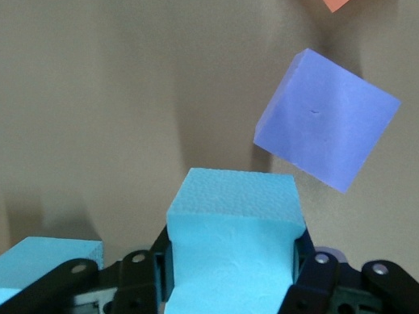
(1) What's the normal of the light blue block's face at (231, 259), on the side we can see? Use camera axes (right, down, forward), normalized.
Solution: x=-0.11, y=0.28, z=-0.95
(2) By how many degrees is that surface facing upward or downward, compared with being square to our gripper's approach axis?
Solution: 6 degrees downward
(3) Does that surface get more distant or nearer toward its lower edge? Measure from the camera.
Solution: More distant
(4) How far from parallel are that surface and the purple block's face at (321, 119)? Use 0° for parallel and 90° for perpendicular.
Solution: 4 degrees
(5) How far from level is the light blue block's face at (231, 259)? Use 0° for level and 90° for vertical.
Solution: 3 degrees
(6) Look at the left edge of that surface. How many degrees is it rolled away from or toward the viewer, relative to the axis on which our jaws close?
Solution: 2 degrees toward the viewer
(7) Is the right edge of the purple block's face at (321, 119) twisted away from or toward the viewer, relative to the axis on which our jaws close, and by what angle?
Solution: 1 degree toward the viewer
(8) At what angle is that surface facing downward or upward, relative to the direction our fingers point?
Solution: 3 degrees downward
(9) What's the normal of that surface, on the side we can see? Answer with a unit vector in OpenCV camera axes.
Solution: x=-0.16, y=0.25, z=-0.96
